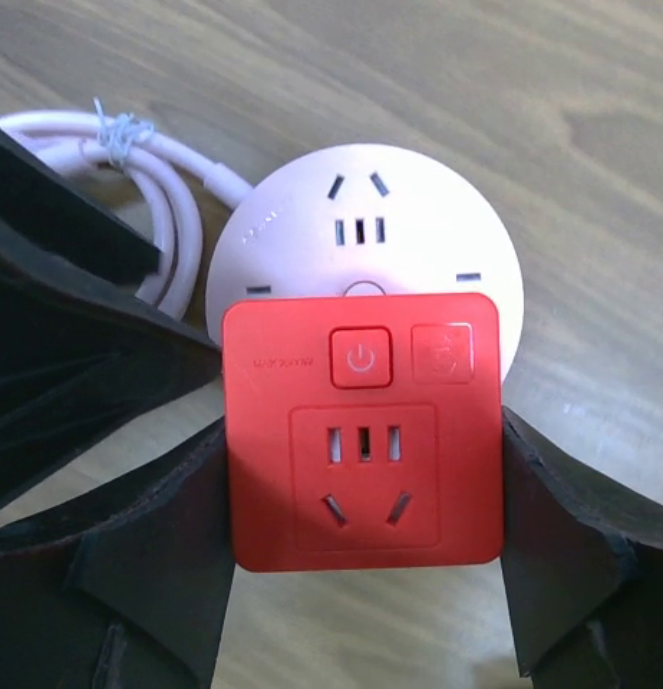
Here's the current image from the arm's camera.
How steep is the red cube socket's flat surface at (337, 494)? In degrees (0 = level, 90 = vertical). 2 deg
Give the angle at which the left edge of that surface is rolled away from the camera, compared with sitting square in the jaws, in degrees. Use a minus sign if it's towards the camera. 1
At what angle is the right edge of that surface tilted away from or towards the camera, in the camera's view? 7 deg towards the camera
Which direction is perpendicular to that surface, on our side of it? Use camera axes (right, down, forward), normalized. (-0.12, 0.01, -0.99)
